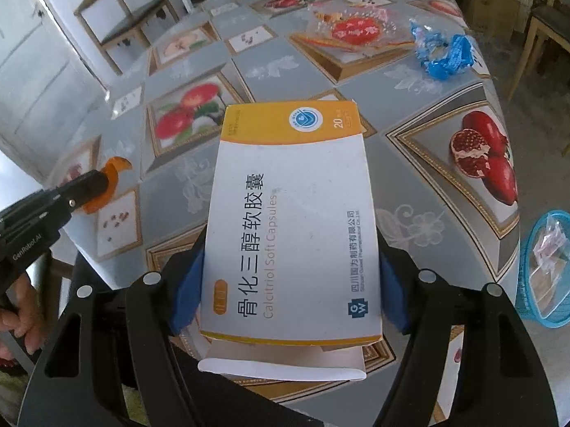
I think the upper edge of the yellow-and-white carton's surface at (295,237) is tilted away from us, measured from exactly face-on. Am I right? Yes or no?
yes
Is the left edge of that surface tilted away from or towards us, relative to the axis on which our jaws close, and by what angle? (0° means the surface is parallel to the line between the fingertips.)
5° away
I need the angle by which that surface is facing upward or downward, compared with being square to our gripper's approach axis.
45° up
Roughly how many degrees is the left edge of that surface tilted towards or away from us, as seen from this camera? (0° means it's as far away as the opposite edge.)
3° away
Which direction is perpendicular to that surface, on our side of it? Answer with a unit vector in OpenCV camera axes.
x=-0.08, y=-0.33, z=-0.94
